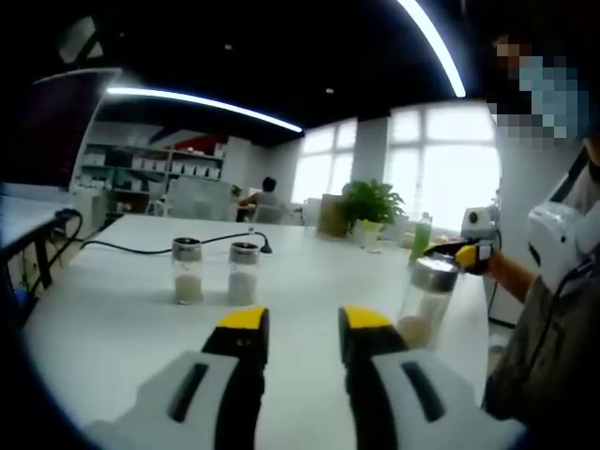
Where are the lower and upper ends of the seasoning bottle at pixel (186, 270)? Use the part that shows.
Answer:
(189, 303) and (185, 237)
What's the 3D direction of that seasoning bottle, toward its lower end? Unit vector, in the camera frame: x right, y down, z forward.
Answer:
(-0.12, 0.98, 0.13)
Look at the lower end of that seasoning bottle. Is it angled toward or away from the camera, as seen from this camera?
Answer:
Away
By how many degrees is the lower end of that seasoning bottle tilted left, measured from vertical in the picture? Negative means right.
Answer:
-4
